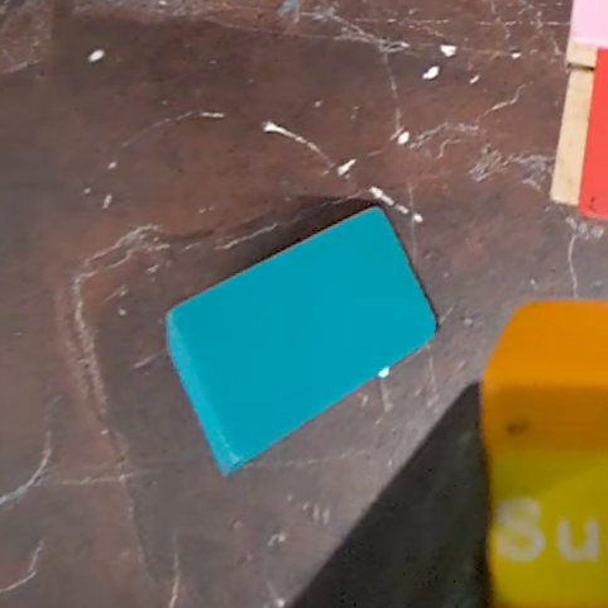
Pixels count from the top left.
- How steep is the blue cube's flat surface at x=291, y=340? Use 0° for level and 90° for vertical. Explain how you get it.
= Normal (right, down, forward): (0.07, -0.16, -0.98)
Up: (-0.58, 0.21, -0.79)
Result: 45°.
